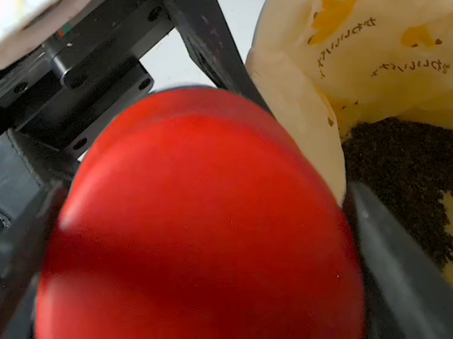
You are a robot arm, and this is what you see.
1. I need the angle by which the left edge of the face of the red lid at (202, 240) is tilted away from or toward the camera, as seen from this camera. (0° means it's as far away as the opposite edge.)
0 degrees.
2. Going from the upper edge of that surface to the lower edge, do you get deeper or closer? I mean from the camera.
Deeper.
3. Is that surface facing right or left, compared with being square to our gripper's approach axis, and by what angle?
Right by 1 degree.
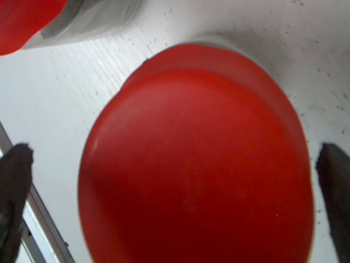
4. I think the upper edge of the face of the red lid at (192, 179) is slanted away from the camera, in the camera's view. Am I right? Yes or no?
No.
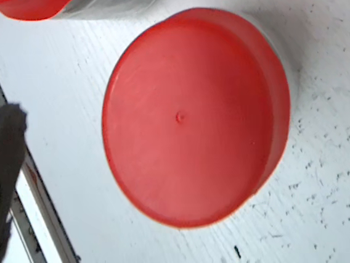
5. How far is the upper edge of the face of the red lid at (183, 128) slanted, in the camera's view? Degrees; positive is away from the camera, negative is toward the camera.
-12
